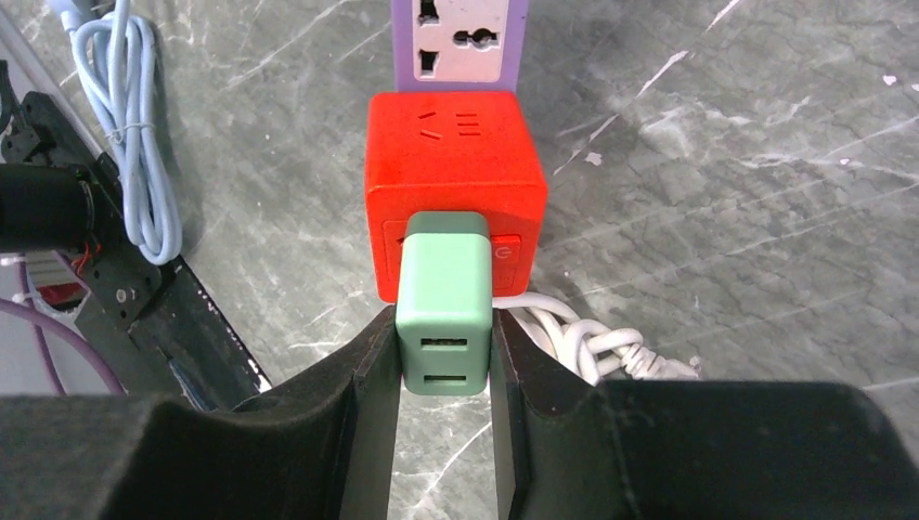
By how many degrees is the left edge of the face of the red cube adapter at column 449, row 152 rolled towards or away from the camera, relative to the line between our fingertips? 3 degrees towards
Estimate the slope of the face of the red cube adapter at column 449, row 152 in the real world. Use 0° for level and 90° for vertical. 50 degrees
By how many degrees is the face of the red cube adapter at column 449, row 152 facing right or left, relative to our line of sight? 2 degrees right
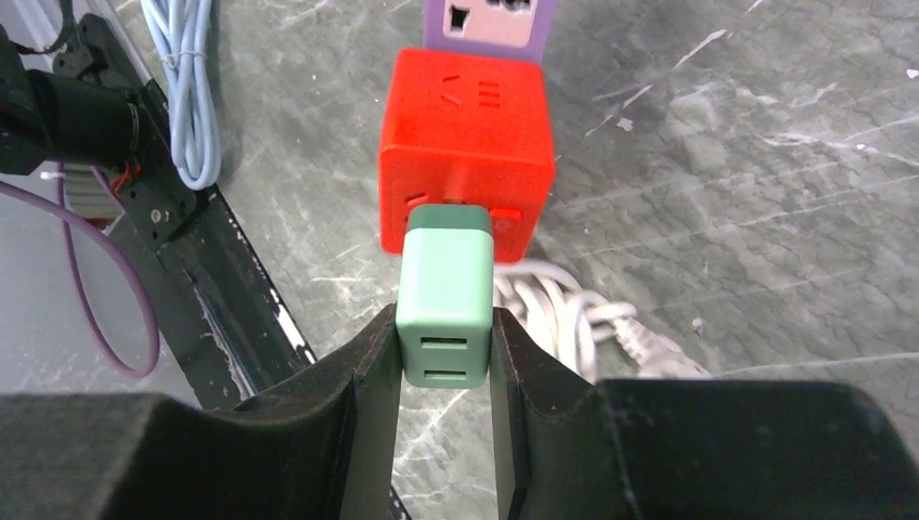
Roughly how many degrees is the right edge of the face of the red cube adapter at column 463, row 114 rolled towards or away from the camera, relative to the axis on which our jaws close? 7 degrees away
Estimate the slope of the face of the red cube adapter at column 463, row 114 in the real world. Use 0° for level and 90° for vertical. 45 degrees
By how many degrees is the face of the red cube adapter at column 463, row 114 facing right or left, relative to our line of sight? 9 degrees right
